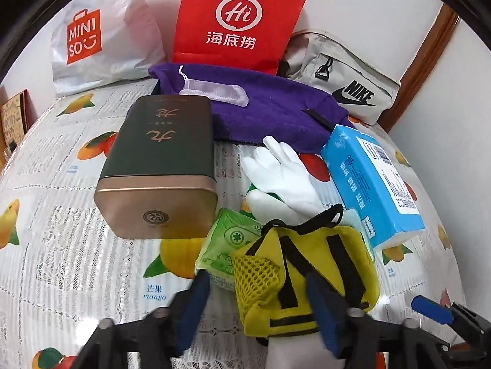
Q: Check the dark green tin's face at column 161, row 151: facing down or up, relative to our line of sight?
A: Up.
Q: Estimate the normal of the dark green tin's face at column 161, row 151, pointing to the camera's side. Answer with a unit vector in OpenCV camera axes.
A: [0.24, -0.63, -0.74]
